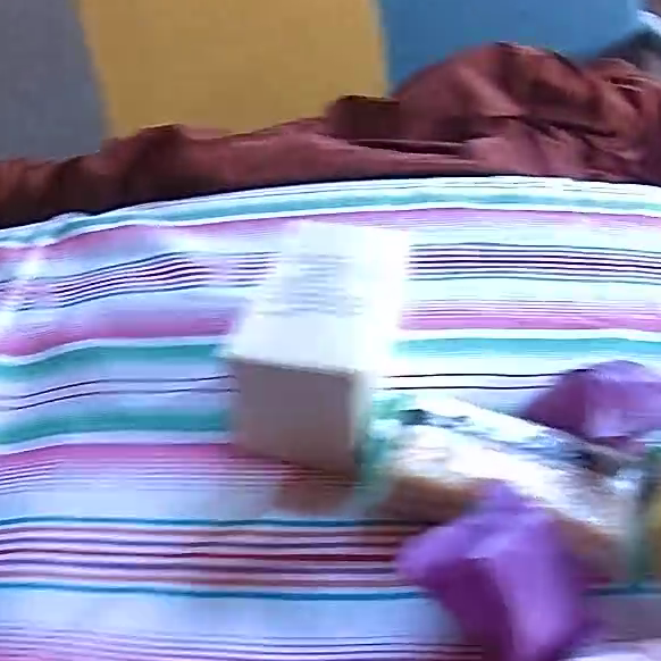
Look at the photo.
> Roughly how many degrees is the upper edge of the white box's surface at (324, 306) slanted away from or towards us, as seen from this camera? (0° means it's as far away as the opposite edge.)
away by 53 degrees
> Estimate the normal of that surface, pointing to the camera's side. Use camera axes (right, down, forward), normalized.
[-0.05, -0.78, -0.63]
